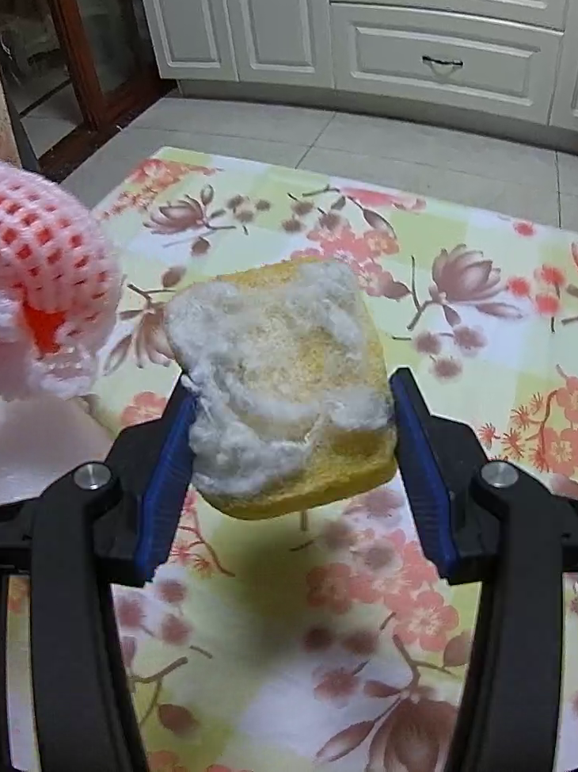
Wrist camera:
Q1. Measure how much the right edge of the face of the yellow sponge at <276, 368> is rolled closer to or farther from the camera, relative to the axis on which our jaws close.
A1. 0°.

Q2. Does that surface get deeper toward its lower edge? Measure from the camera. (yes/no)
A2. No.

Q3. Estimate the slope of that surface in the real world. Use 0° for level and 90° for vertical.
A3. 8°.

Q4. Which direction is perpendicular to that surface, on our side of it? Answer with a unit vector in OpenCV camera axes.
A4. x=-0.01, y=-0.42, z=-0.91

